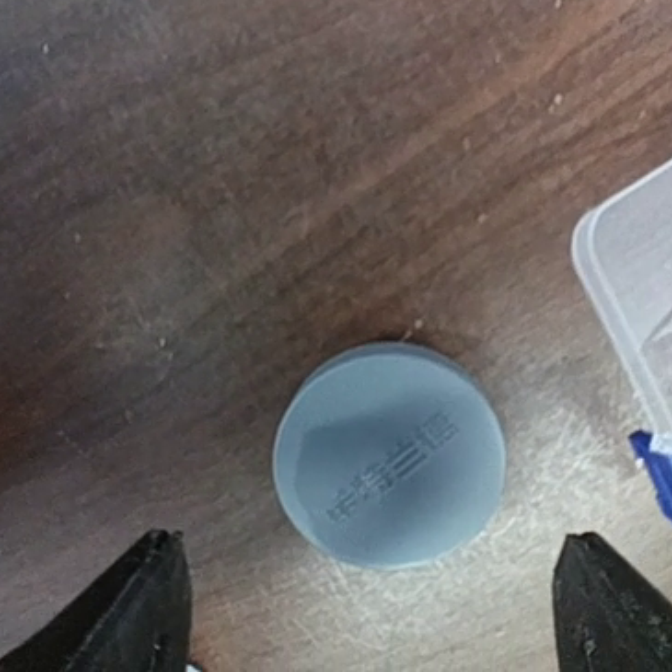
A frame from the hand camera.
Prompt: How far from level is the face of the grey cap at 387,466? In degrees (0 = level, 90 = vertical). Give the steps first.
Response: Normal (right, down, forward): [-0.12, 0.12, -0.99]
Up: [-0.10, 0.13, -0.99]
Result: 1°

